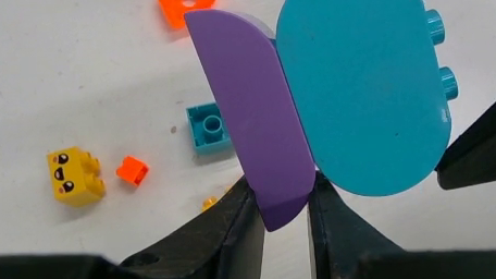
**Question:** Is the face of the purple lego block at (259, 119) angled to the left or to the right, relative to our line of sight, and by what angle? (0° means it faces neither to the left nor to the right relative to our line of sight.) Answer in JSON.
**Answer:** {"direction": "left", "degrees": 5}

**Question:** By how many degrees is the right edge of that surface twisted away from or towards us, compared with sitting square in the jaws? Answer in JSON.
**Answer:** {"direction": "away", "degrees": 1}

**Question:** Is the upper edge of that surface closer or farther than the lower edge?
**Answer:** closer

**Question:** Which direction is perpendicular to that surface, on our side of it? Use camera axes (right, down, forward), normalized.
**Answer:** [-0.10, 0.36, -0.93]

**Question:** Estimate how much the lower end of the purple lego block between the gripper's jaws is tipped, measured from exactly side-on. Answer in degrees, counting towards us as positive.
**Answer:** -16

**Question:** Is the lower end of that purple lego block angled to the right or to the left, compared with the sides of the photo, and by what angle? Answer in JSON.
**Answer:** {"direction": "right", "degrees": 20}

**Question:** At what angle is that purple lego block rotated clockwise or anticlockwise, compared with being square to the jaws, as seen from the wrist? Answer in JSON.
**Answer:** {"direction": "anticlockwise", "degrees": 19}

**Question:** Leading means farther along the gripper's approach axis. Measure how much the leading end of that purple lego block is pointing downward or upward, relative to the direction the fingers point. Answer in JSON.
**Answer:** {"direction": "up", "degrees": 59}

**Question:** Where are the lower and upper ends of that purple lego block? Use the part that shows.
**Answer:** (297, 220) and (219, 1)

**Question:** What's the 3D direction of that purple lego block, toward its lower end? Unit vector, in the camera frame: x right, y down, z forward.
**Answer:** [0.33, 0.89, 0.31]

